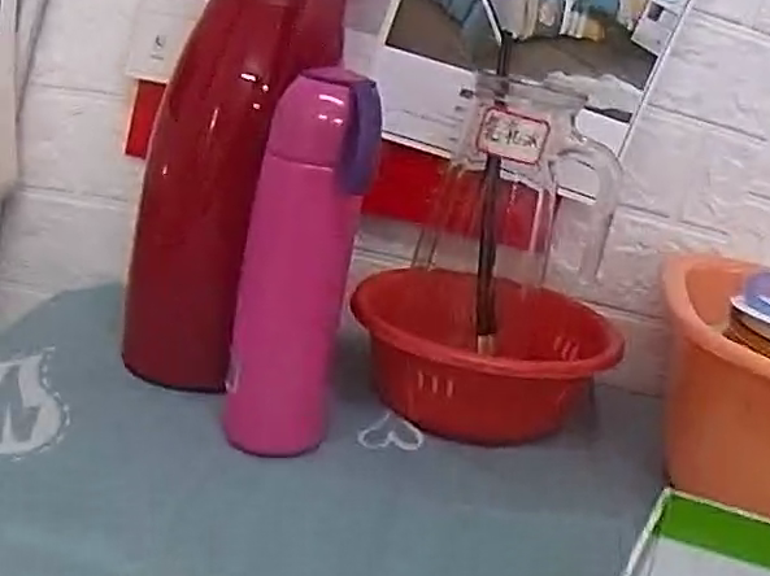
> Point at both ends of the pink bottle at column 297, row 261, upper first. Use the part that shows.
column 340, row 67 and column 275, row 458
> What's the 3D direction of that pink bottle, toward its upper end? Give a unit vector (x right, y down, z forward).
(0.16, -0.94, -0.30)
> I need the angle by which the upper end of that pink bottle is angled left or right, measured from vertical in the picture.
9 degrees right.
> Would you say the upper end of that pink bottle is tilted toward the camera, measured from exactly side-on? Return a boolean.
True
